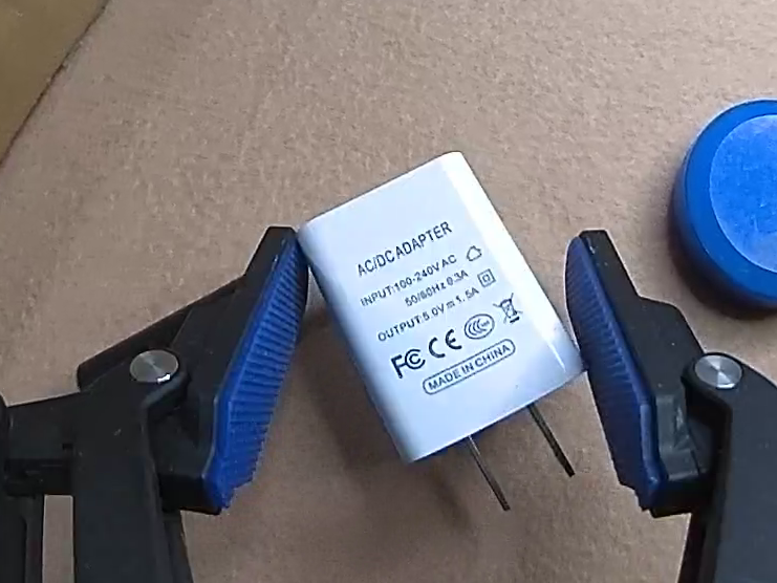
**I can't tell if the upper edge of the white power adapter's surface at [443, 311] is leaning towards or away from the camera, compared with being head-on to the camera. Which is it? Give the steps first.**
Normal (right, down, forward): x=-0.12, y=-0.21, z=-0.97
Result: Away from the camera.

